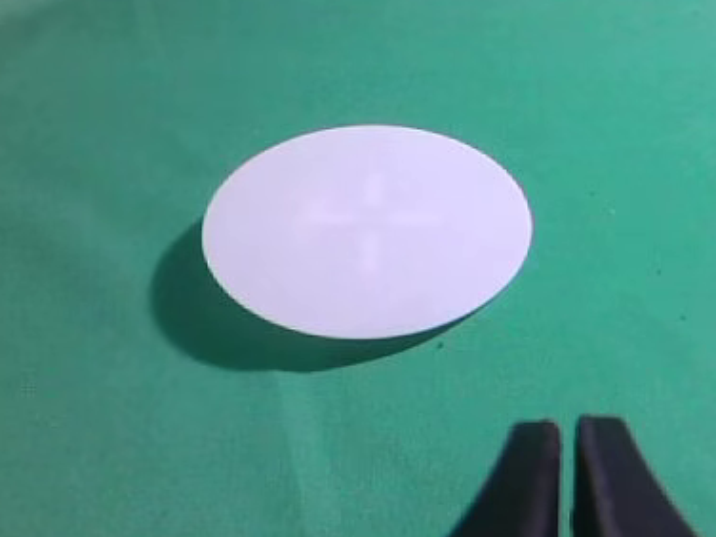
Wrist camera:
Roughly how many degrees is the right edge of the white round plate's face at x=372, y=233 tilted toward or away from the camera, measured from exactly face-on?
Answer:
9 degrees toward the camera
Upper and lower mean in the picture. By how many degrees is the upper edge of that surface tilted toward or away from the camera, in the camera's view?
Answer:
49 degrees away from the camera
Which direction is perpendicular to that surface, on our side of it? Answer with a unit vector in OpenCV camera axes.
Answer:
[-0.11, -0.72, -0.68]
